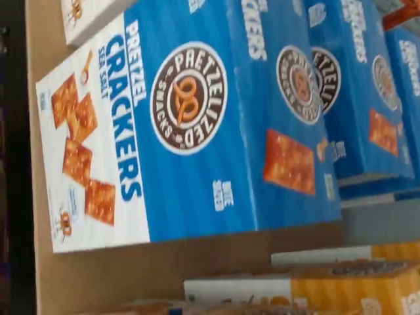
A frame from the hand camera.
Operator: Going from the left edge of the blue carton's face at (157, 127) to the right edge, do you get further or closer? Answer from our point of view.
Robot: Closer
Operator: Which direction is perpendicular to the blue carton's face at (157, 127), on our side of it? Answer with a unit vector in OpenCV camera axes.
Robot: [-0.70, -0.04, -0.72]
